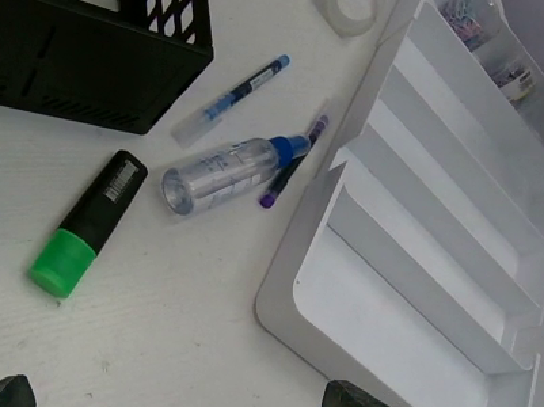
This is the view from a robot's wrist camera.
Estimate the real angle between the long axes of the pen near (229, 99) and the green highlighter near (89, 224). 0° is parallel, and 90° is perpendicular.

16 degrees

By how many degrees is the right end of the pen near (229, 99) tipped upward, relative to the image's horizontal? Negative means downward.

37

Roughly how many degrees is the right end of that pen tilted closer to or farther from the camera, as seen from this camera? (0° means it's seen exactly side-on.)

Farther by 45 degrees

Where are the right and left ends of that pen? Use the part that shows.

(288, 55) and (174, 140)

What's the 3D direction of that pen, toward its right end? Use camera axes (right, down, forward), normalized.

x=0.55, y=-0.52, z=0.66

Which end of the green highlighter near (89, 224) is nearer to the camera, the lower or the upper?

Lower

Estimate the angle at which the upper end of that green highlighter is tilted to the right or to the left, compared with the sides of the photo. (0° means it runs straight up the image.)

Right by 35 degrees

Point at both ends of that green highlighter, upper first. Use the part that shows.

(135, 158) and (43, 289)

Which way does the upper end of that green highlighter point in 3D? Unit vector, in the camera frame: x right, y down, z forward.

x=0.33, y=-0.67, z=0.67

